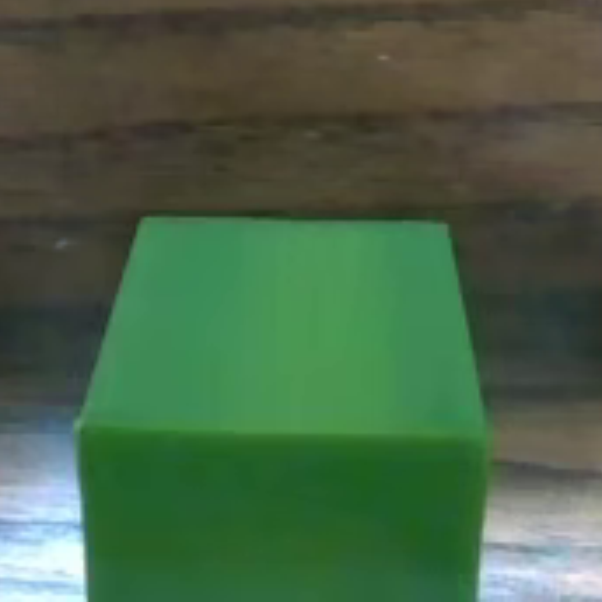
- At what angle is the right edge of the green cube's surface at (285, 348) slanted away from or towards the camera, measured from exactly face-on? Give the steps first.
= Normal (right, down, forward): x=0.04, y=-0.82, z=-0.58
Result: away from the camera by 3 degrees
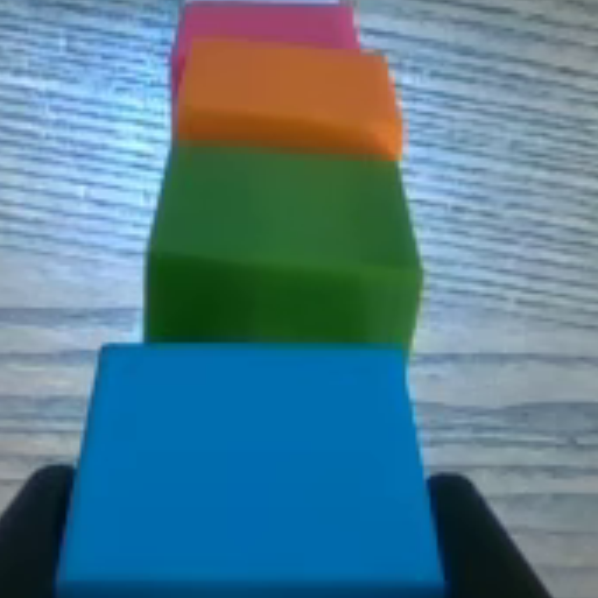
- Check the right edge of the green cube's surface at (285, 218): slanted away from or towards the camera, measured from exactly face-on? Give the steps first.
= Normal (right, down, forward): x=0.09, y=-0.81, z=-0.58
Result: away from the camera
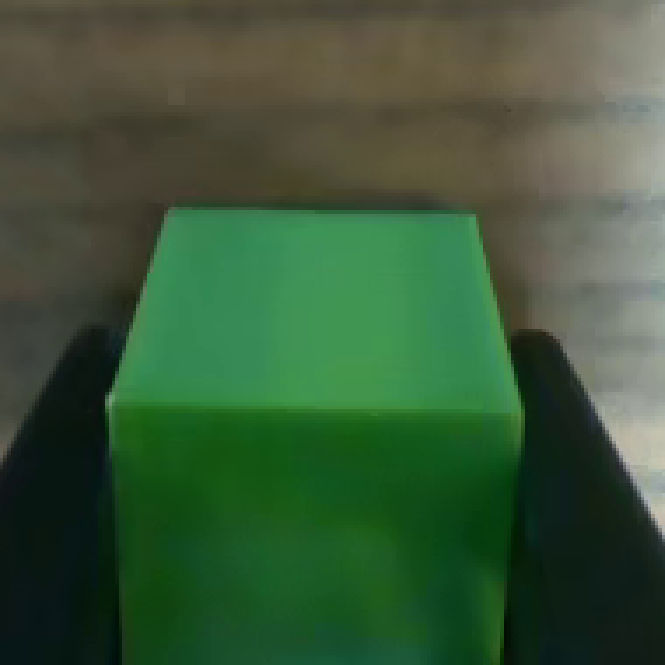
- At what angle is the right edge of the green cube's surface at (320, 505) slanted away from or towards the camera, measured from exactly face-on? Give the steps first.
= Normal (right, down, forward): x=0.00, y=0.49, z=-0.87
Result: towards the camera by 1 degree
